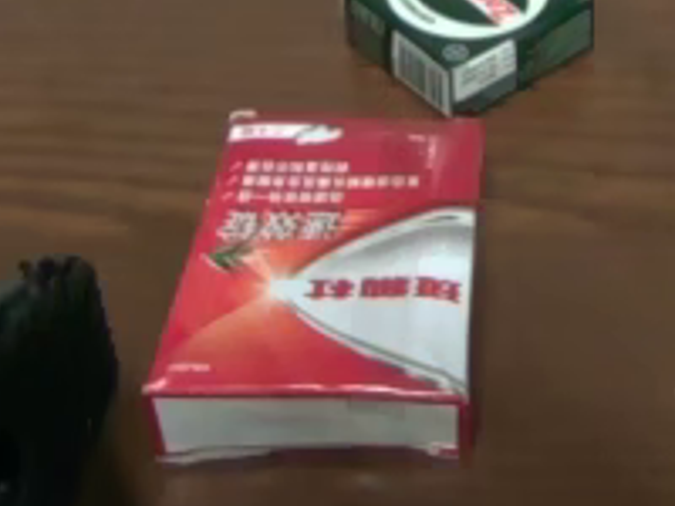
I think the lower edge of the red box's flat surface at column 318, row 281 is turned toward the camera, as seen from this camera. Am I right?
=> yes
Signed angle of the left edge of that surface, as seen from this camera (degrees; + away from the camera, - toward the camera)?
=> 9
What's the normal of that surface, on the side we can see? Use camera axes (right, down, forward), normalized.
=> x=-0.11, y=-0.63, z=-0.77
